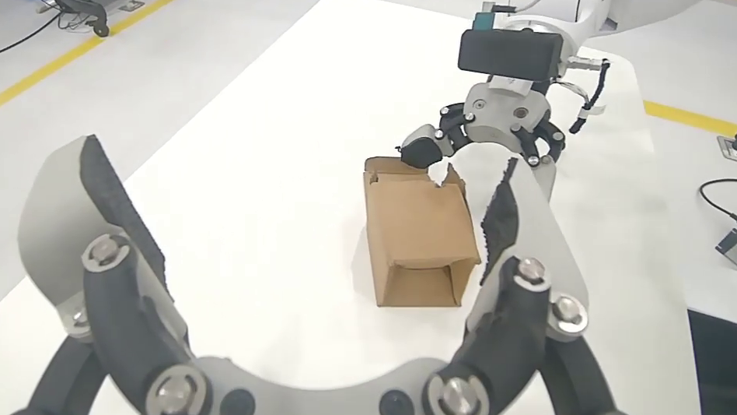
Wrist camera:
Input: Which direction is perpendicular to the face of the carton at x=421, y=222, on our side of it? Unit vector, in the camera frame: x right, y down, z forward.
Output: [0.08, -0.59, -0.80]
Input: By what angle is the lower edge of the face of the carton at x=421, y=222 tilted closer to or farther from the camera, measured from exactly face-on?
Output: closer by 35 deg
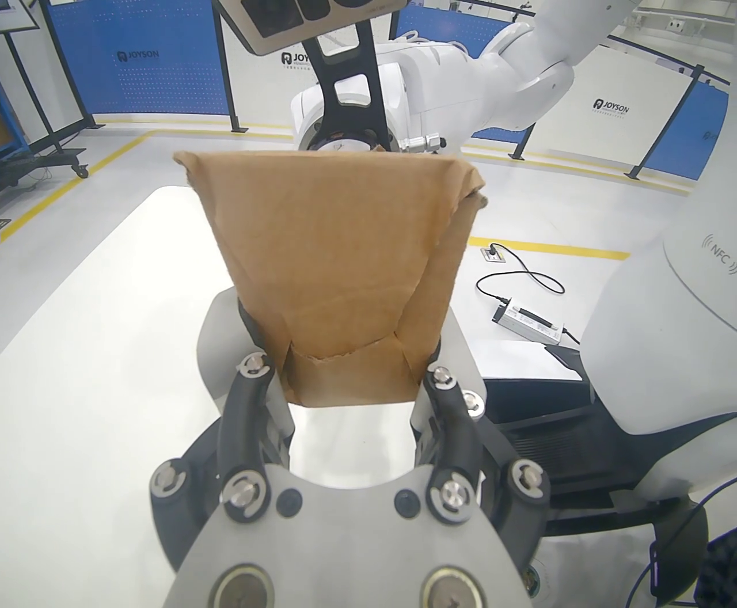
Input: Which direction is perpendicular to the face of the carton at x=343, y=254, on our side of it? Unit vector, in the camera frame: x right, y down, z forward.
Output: [0.07, 0.55, -0.83]
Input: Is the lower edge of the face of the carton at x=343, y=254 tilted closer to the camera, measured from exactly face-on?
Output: no
